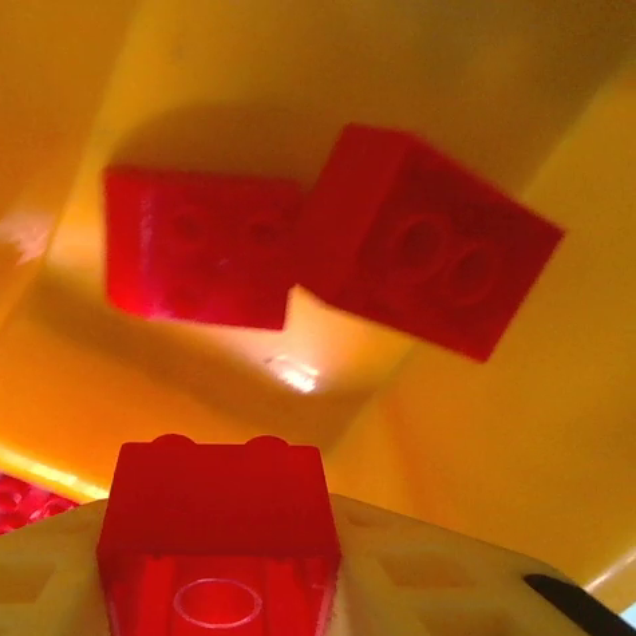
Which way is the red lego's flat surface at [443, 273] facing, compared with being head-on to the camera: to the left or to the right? right
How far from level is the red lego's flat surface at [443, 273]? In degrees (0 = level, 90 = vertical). 15 degrees
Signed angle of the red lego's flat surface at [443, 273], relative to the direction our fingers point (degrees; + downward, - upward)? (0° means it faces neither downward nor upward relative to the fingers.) -3
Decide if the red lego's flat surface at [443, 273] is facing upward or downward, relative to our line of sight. down
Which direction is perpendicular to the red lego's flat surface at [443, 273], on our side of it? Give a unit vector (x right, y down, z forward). [0.33, 0.36, -0.87]
